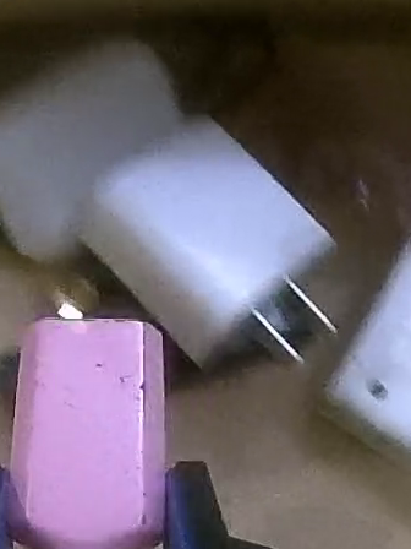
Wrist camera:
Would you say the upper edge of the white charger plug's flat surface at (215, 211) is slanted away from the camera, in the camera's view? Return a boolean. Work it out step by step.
Normal (right, down, forward): (0.17, -0.49, -0.86)
Result: True
